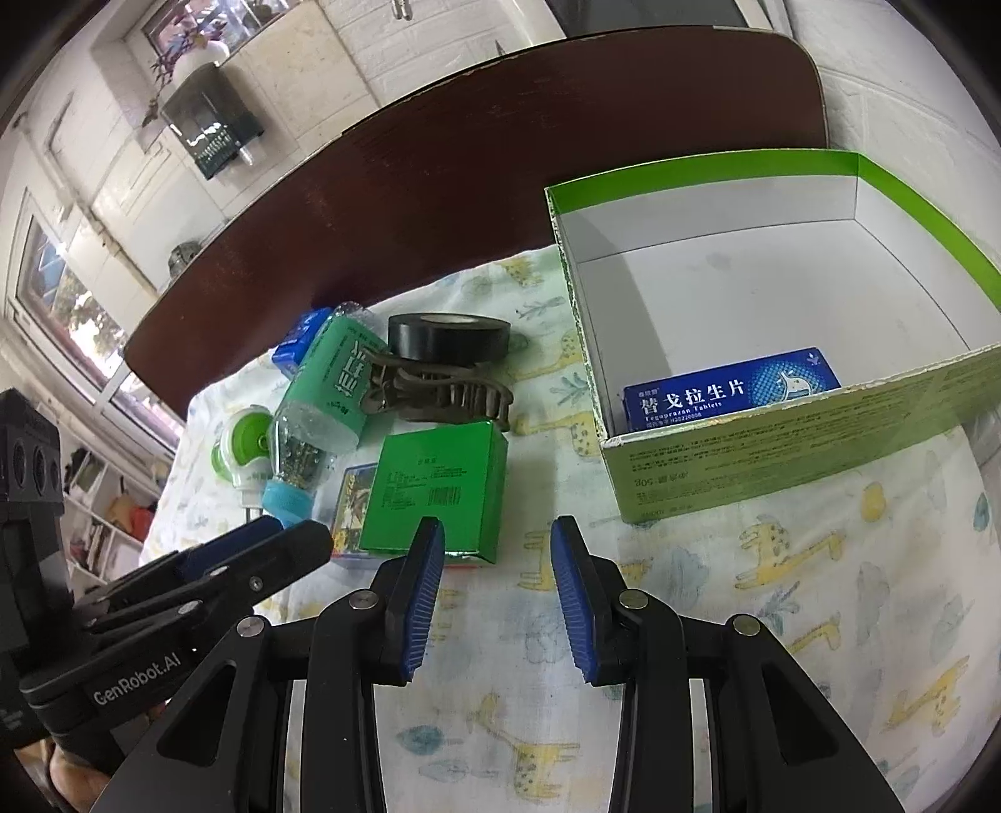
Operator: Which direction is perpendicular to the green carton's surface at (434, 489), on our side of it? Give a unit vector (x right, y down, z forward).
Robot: [-0.36, -0.57, -0.74]
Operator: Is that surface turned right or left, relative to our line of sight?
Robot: left
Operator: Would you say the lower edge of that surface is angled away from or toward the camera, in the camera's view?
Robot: toward the camera
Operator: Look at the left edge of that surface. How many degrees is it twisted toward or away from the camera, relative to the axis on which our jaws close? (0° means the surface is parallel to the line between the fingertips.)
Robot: away from the camera by 22 degrees
